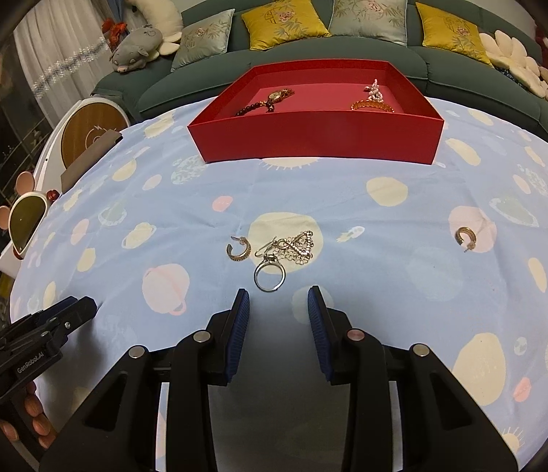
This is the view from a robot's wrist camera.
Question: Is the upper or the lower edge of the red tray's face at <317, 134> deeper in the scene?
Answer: lower

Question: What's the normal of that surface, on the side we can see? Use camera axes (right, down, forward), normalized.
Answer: x=-0.21, y=0.84, z=-0.51

